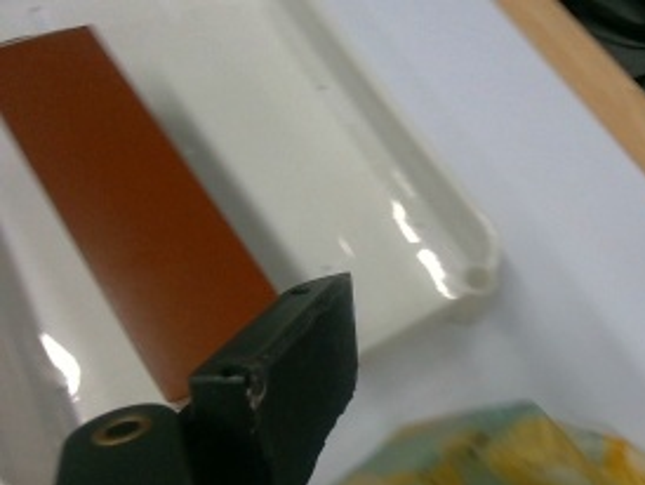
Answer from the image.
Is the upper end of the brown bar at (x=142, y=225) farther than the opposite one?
Yep
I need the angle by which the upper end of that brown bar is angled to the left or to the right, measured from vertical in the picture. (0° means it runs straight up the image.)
29° left
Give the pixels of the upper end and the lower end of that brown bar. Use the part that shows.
(x=34, y=34) and (x=225, y=377)
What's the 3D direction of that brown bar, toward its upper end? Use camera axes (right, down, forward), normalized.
(-0.47, -0.73, 0.49)
